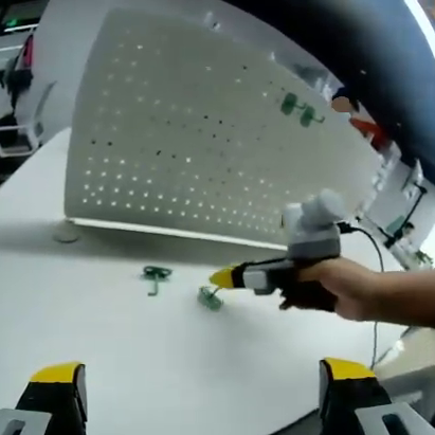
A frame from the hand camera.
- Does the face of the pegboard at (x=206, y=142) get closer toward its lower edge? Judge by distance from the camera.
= No.
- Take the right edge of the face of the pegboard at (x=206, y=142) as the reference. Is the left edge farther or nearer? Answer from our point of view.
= Nearer.
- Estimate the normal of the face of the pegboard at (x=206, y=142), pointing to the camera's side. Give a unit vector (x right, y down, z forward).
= x=0.33, y=0.56, z=-0.76
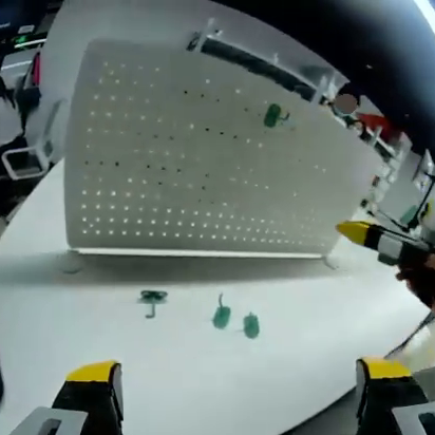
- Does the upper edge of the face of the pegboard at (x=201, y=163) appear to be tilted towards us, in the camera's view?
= Yes.
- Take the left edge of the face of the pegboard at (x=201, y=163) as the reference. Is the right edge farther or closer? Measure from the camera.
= Farther.
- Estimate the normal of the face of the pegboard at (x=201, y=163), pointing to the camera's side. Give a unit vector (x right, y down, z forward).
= x=0.32, y=0.52, z=-0.79
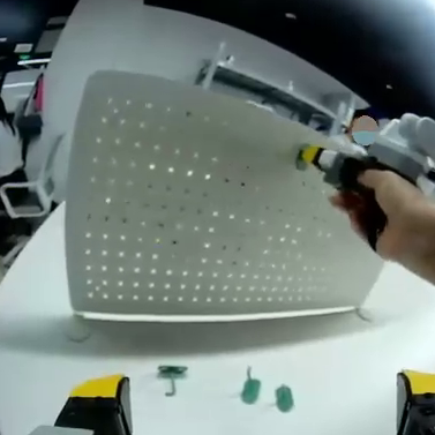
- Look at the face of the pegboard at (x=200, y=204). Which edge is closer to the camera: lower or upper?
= Upper.
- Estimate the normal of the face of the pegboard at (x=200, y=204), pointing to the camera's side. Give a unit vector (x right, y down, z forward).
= x=0.27, y=0.36, z=-0.89
